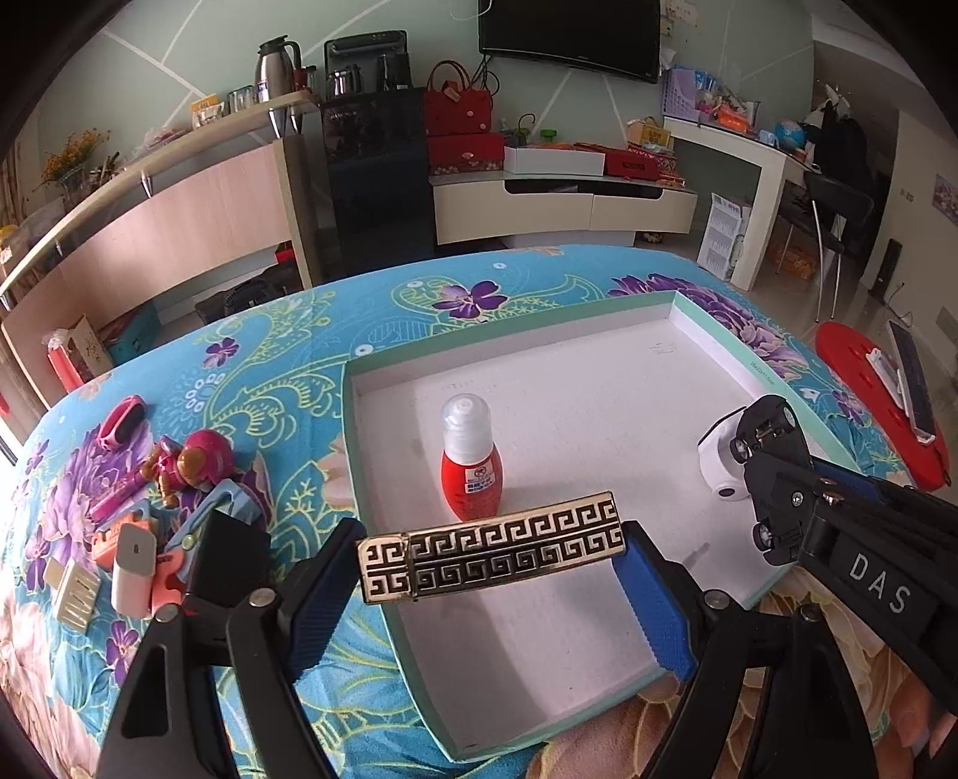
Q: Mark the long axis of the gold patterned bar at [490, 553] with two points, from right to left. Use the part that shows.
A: [619, 519] and [359, 577]
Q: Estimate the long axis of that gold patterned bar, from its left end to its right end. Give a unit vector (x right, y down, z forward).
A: (0.98, -0.19, 0.10)
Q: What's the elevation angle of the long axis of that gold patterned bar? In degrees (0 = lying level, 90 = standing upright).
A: 2°
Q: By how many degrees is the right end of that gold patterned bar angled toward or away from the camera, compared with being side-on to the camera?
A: 3° away from the camera
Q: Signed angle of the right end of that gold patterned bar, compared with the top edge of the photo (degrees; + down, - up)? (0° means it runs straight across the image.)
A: -13
